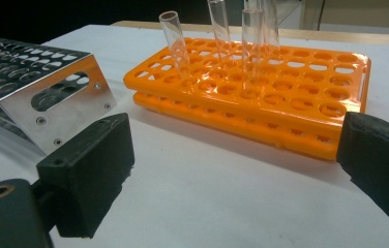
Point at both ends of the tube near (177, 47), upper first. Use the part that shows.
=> (167, 11) and (186, 79)
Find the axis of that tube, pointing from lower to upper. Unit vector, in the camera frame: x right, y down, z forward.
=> [-0.18, -0.59, -0.78]
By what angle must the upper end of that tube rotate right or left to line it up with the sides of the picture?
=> turn it 16 degrees right
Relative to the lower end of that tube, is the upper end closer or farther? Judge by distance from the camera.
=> closer
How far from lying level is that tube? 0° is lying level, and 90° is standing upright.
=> 78 degrees
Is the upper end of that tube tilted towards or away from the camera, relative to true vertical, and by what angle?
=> 12 degrees towards
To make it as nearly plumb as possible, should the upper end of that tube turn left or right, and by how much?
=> turn it 2 degrees right
